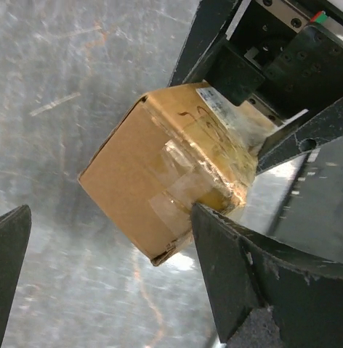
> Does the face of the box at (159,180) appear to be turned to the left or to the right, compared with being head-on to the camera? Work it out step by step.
Normal (right, down, forward): x=-0.35, y=0.37, z=-0.86
Result: to the left
